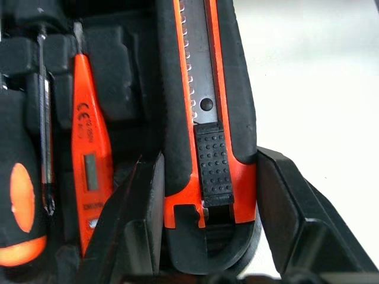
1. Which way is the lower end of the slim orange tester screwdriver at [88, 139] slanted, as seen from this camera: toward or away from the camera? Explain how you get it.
Ends: lower [96, 253]; upper [81, 23]
Axis, upper to lower (right, down, forward): x=0.14, y=0.98, z=-0.17
Result: Toward the camera.
